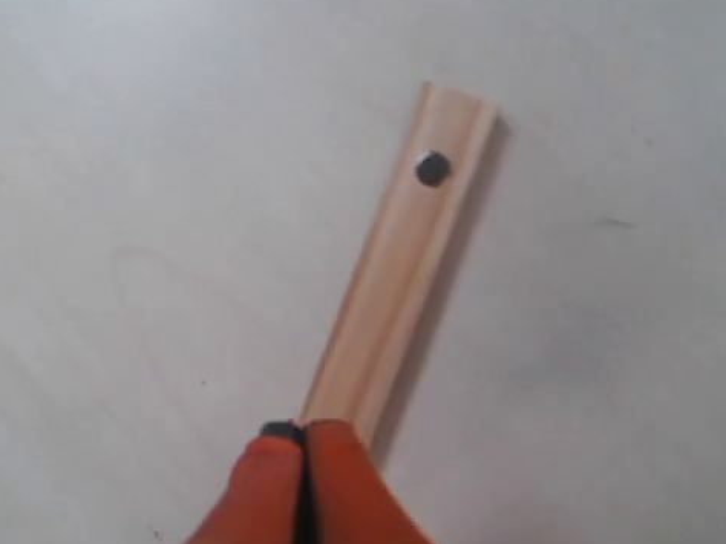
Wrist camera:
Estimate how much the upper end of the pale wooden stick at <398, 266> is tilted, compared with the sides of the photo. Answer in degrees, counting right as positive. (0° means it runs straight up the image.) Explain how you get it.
Ends: upper <460, 92>; lower <338, 436>
Result: 19
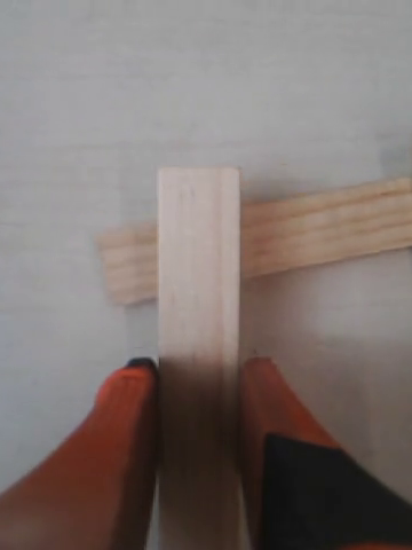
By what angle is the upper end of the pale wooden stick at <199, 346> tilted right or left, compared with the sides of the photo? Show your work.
Ends: upper <199, 168>; lower <199, 549>
Result: 0°.
